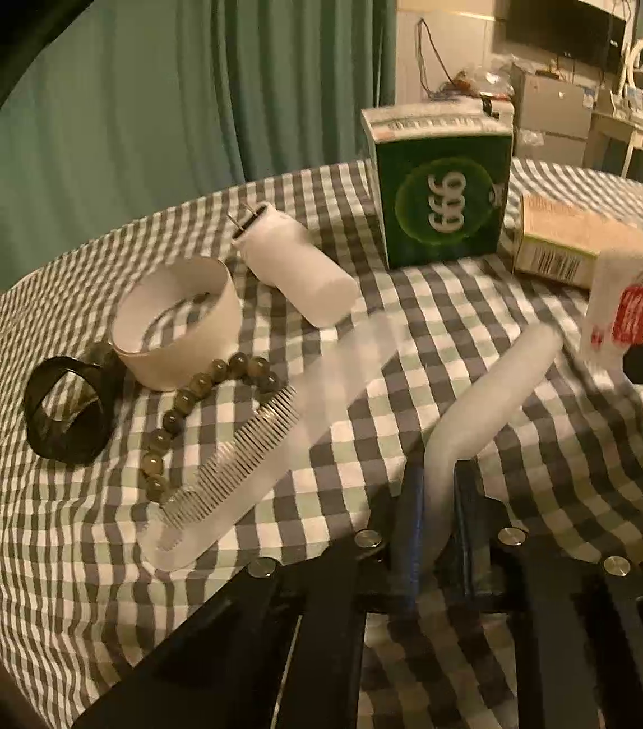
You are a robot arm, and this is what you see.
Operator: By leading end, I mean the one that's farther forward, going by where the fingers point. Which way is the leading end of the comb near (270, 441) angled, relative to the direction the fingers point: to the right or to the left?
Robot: right
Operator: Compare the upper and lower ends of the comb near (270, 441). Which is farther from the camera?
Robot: upper
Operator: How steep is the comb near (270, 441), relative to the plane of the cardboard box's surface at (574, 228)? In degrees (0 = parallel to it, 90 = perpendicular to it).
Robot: 1°
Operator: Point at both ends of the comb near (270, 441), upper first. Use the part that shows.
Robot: (398, 320) and (156, 568)
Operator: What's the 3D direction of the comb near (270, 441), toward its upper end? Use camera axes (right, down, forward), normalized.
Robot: [0.70, -0.62, 0.36]
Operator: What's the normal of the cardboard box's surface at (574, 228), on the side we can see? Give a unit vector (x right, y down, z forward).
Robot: [-0.18, -0.62, -0.77]
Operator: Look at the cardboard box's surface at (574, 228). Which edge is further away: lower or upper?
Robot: upper
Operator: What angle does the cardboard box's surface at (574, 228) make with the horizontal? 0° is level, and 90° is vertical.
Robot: 2°
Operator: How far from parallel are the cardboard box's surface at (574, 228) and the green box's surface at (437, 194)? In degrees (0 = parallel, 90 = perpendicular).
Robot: 88°
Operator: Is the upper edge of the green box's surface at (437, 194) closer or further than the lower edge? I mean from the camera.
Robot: closer
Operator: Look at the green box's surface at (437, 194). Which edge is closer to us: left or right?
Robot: left
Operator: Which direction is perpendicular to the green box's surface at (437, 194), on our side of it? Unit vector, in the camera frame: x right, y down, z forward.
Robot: [0.08, 0.79, -0.61]
